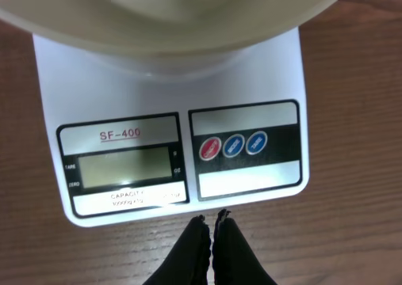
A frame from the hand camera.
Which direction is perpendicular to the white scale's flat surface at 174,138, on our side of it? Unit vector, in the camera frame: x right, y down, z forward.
x=0.08, y=0.12, z=-0.99
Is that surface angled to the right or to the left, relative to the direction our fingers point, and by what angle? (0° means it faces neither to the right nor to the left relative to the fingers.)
Right by 8 degrees
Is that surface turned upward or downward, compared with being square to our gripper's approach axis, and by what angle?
Up by 19 degrees
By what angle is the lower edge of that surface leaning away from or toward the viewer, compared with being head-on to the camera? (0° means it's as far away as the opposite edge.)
Away by 6 degrees
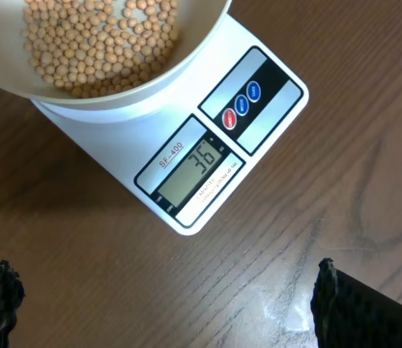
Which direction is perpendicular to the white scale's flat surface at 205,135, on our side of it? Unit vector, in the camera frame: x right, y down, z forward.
x=0.19, y=-0.04, z=-0.98
